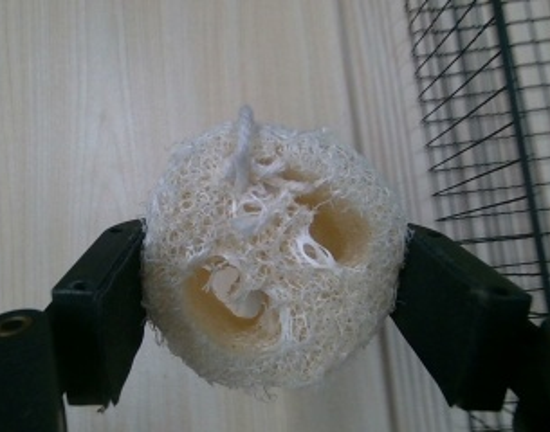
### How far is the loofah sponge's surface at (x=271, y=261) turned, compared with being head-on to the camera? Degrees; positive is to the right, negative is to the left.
7

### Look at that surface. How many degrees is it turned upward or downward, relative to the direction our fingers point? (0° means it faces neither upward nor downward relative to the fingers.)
22° up

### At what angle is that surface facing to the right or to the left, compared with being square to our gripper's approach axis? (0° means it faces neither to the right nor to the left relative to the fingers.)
1° right

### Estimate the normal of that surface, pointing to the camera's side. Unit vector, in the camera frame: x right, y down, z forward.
(0.13, -0.07, -0.99)

